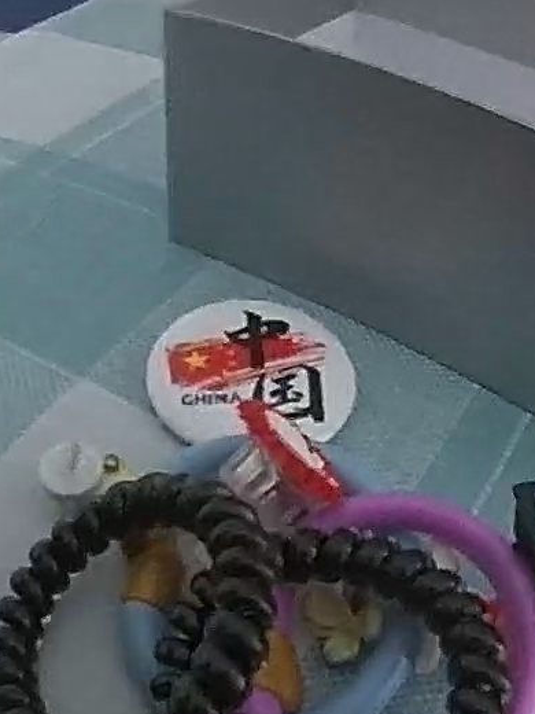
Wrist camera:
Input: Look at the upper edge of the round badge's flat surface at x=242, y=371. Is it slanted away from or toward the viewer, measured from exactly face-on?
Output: Away from the viewer.
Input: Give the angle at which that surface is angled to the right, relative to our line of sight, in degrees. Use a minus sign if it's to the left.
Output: 2
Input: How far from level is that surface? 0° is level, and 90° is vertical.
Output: 7 deg.
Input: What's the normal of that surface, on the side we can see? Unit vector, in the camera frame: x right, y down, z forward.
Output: (0.06, -0.65, -0.76)
